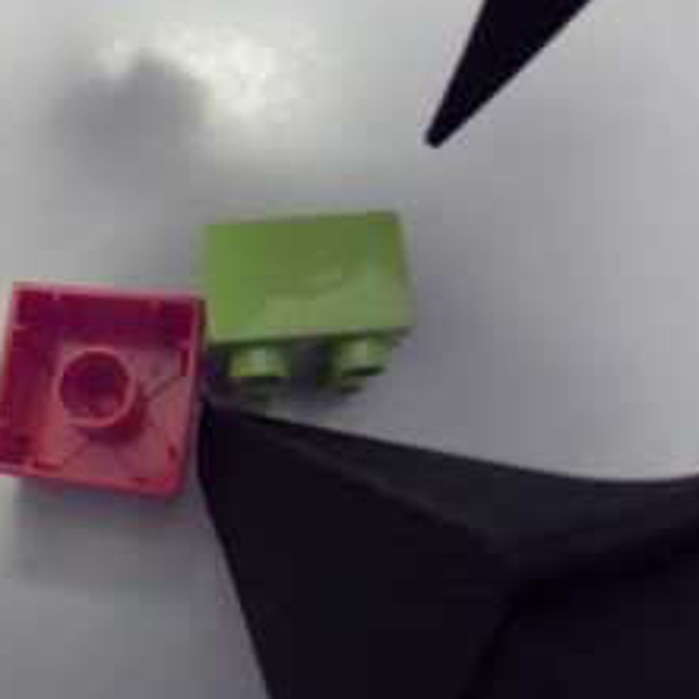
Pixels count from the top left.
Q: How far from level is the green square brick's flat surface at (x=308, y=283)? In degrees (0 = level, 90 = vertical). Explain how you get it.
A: Normal (right, down, forward): x=0.18, y=-0.21, z=-0.96
Up: x=0.19, y=-0.23, z=-0.95
Result: 2 degrees
